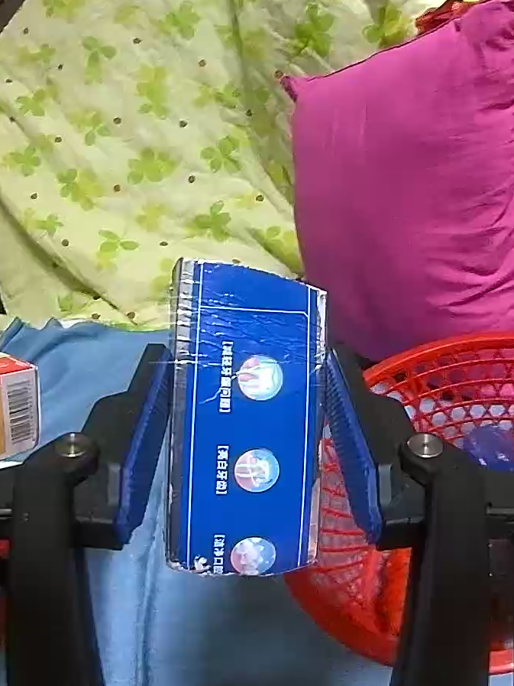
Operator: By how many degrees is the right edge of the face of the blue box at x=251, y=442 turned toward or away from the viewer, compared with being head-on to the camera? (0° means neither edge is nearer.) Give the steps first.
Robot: Normal (right, down, forward): (0.23, -0.13, -0.96)
Result: 13 degrees away
